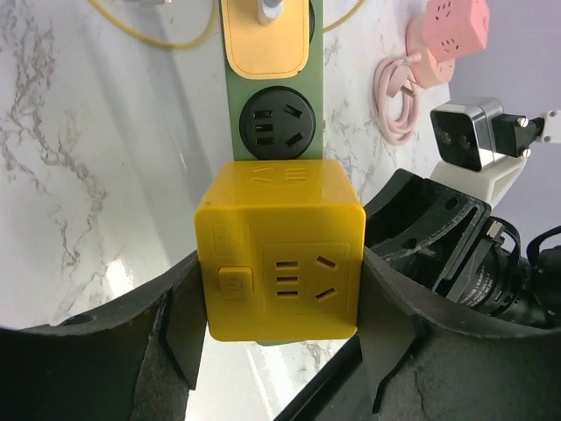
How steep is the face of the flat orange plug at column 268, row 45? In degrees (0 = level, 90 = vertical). 42 deg
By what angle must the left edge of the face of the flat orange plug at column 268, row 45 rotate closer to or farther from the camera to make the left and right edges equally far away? turn it farther from the camera by 7 deg
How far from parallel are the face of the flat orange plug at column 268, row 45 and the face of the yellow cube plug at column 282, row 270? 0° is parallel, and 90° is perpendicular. 16 deg
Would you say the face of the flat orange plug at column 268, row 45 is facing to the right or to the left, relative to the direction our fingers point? right
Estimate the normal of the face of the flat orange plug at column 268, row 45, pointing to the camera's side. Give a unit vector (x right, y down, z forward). x=0.15, y=0.44, z=-0.88
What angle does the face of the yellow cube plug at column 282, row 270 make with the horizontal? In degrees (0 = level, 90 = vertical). 47 deg
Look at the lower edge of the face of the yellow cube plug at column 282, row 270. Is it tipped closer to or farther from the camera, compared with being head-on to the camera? farther
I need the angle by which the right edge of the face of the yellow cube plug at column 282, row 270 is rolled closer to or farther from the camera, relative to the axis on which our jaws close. closer by 1 deg
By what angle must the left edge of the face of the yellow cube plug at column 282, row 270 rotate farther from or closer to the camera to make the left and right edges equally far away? turn it closer to the camera by 1 deg
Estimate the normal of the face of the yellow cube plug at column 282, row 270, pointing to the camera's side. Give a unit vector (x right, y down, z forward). x=-0.03, y=0.25, z=-0.97
